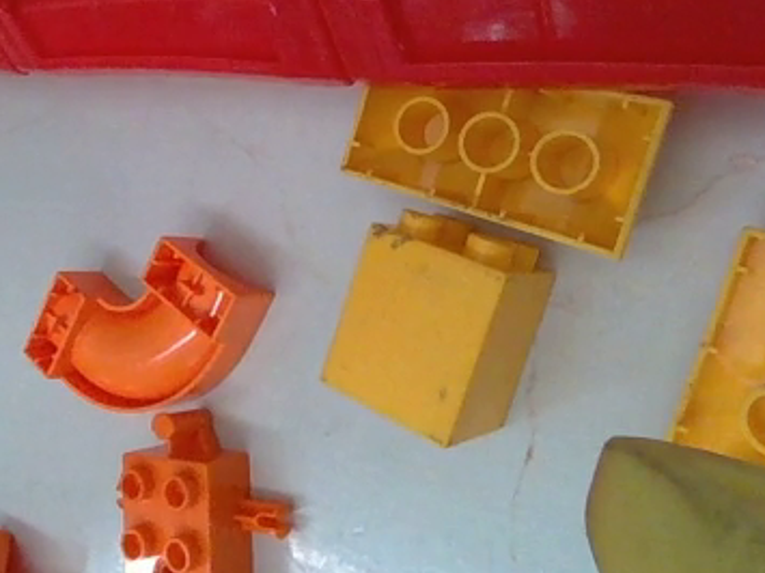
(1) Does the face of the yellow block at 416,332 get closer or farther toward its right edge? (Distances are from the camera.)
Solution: Closer
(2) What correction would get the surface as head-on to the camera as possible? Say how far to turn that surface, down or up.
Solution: Turn it 3 deg up
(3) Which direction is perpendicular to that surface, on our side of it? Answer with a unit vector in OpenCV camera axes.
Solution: [-0.46, 0.01, -0.89]
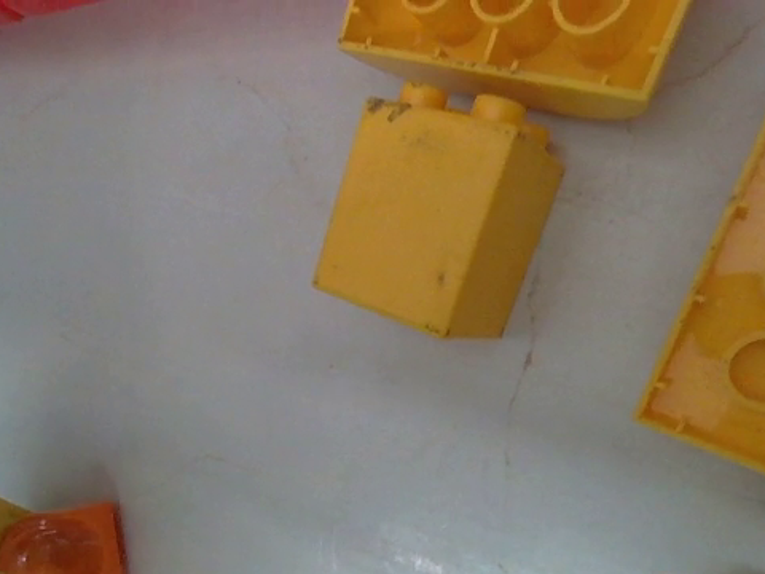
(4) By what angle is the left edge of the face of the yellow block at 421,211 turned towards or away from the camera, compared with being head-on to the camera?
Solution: 26 deg away from the camera
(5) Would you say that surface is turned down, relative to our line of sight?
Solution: No
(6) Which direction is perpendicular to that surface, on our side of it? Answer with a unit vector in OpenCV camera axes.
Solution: [-0.49, -0.07, -0.87]
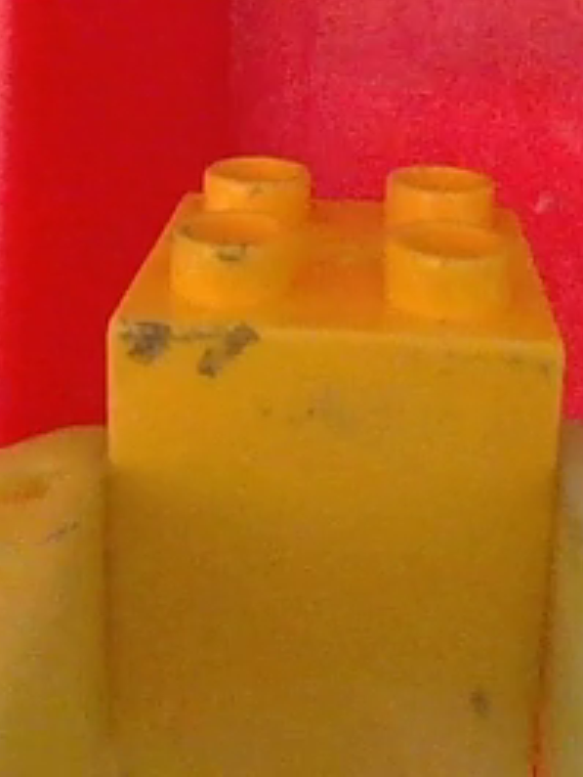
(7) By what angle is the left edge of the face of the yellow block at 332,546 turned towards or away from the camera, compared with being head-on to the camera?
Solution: 2 deg away from the camera
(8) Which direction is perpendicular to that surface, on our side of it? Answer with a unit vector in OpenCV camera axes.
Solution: [-0.07, 0.40, -0.91]
